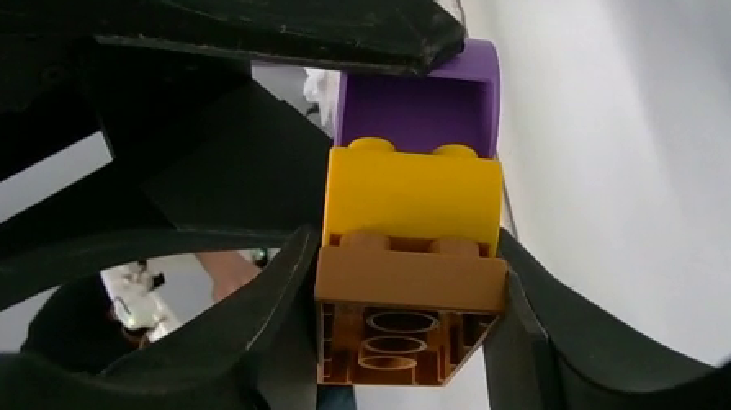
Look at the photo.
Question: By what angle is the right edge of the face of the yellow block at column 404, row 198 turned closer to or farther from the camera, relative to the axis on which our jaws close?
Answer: 0 degrees

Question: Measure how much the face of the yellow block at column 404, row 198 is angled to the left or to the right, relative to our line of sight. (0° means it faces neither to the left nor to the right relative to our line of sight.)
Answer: 1 degree left

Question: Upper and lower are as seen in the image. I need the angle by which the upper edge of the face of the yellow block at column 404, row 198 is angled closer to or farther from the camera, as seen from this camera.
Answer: 2 degrees closer

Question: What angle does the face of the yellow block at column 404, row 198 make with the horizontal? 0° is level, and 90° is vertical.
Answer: 72 degrees

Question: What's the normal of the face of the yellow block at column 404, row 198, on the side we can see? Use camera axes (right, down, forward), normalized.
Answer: [-0.08, 0.05, -1.00]

